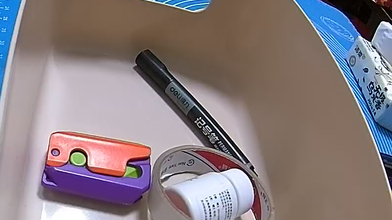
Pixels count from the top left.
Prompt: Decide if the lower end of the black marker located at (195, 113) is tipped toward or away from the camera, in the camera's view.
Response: toward

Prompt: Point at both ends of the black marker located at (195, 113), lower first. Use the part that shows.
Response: (249, 174) and (136, 56)

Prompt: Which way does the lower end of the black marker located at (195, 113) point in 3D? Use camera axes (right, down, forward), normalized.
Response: x=0.68, y=0.67, z=-0.30

